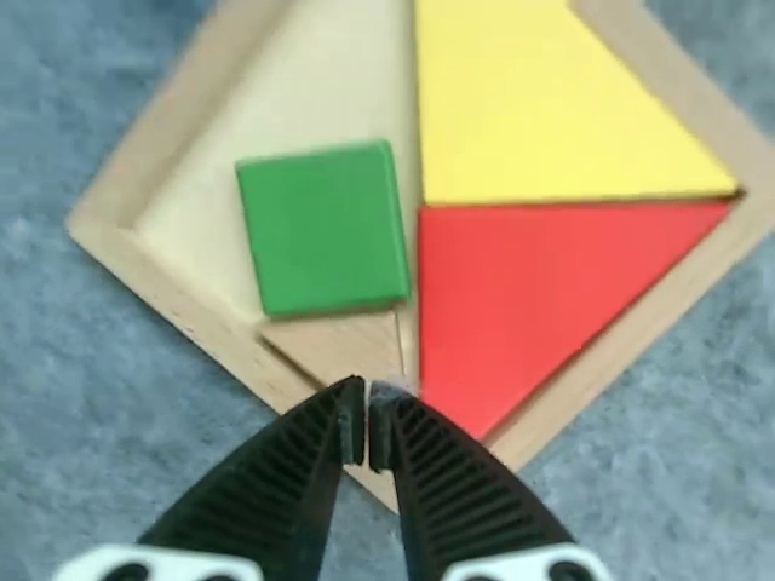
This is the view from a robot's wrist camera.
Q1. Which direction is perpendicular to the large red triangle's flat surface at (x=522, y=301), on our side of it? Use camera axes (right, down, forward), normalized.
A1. x=-0.07, y=0.21, z=-0.98

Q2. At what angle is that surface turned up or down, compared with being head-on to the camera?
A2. 13 deg down.

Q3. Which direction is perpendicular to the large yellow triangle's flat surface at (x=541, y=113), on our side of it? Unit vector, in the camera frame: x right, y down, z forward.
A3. x=-0.07, y=0.20, z=-0.98

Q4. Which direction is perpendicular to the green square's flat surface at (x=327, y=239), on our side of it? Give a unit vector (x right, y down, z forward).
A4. x=-0.09, y=0.19, z=-0.98

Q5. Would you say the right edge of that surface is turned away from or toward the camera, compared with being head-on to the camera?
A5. Toward.

